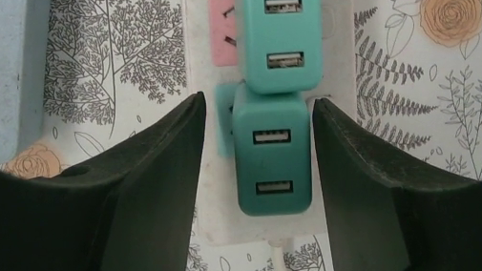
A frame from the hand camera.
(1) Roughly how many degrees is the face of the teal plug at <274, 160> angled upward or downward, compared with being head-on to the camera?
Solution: down by 24 degrees
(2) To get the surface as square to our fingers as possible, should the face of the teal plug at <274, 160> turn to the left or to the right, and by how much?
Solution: turn it left by 4 degrees
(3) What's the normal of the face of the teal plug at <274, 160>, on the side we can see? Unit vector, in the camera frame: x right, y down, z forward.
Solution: [-0.01, 0.34, -0.94]
